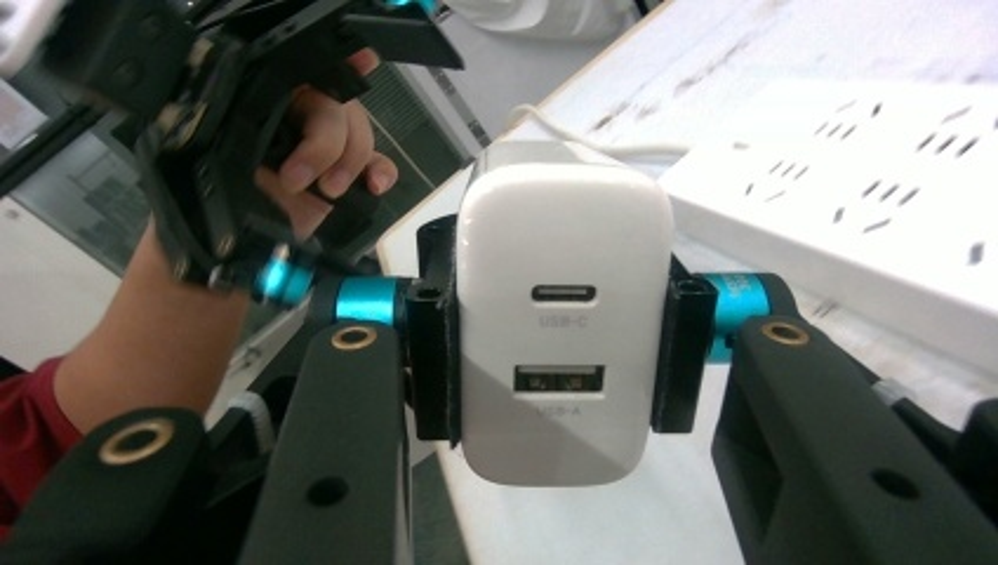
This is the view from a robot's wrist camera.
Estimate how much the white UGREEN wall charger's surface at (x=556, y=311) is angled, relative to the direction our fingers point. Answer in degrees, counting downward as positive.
4

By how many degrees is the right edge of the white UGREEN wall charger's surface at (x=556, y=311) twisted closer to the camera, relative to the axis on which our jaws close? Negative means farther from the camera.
-3

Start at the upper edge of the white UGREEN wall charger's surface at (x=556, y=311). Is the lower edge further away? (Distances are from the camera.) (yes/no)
Yes

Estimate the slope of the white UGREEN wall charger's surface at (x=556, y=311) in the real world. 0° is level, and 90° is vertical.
81 deg

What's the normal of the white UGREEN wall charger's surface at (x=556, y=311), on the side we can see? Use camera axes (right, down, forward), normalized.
(0.06, 0.38, -0.92)

